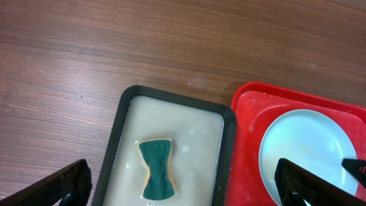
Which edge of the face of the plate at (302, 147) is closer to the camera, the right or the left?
The left edge

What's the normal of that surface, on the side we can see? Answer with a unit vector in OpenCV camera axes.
(0.09, -0.16, -0.98)

